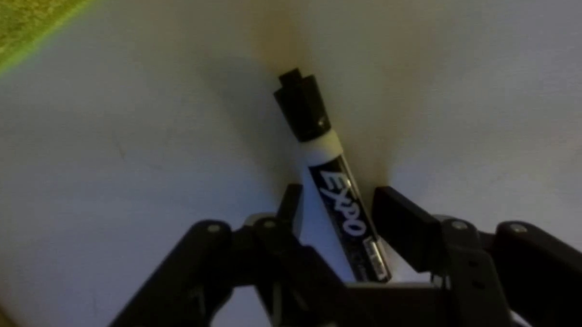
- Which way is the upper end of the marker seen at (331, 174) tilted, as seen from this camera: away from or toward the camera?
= toward
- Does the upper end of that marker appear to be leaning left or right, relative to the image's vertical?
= left
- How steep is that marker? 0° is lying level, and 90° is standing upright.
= 2 deg
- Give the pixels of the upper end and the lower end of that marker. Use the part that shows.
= (286, 72) and (379, 283)
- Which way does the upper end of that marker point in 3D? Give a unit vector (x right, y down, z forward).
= [-0.41, -0.88, -0.24]
